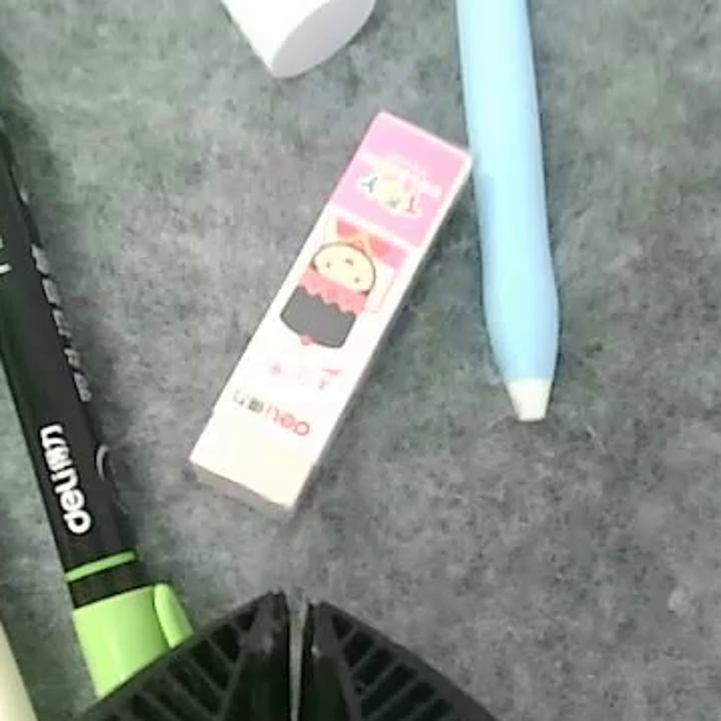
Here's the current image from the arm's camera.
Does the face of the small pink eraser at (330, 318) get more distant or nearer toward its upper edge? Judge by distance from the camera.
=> More distant
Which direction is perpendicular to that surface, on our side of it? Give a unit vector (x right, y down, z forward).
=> (0.10, -0.26, -0.96)
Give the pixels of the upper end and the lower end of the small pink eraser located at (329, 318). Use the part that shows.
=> (433, 130) and (232, 493)
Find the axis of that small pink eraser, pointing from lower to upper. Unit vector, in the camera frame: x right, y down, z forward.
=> (0.46, -0.84, 0.27)
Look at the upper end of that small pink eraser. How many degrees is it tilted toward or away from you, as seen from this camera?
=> Away by 18°
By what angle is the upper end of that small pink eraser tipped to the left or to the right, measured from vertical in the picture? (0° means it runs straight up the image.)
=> Right by 29°
